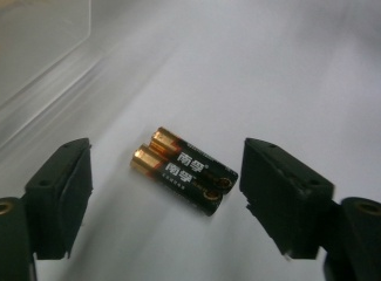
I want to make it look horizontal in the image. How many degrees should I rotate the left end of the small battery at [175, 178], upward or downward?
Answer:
turn it down by 33 deg
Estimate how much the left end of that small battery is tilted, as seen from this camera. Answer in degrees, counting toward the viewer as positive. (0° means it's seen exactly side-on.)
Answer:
0
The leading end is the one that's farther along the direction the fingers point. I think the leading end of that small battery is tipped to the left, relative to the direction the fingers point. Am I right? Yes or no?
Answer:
yes
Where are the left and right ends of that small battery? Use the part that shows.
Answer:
[134, 152] and [218, 206]
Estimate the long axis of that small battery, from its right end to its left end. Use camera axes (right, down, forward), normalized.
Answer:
(-0.85, -0.52, 0.03)
